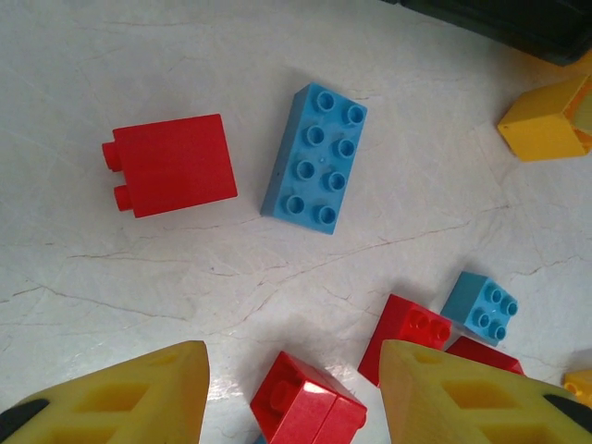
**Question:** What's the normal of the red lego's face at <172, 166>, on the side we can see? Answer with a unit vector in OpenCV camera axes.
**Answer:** x=0.36, y=0.07, z=-0.93

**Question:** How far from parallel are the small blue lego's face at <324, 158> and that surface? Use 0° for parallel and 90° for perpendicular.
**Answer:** 2 deg

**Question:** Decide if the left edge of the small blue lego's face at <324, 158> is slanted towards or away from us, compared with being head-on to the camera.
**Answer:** towards us

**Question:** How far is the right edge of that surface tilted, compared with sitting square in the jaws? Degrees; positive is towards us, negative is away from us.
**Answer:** -21

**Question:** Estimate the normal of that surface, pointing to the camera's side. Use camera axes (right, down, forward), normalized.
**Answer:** x=0.37, y=0.04, z=-0.93

